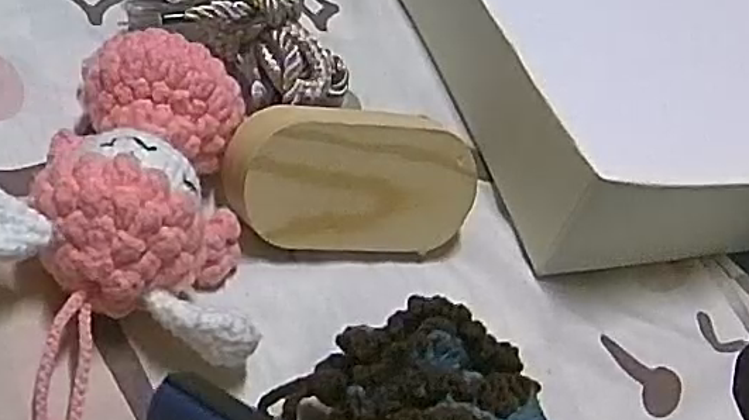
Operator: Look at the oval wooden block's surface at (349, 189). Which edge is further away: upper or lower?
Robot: The lower edge
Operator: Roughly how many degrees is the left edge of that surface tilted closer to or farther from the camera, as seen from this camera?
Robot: 26° closer to the camera
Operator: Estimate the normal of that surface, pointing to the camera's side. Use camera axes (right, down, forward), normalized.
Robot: [0.45, 0.26, -0.86]
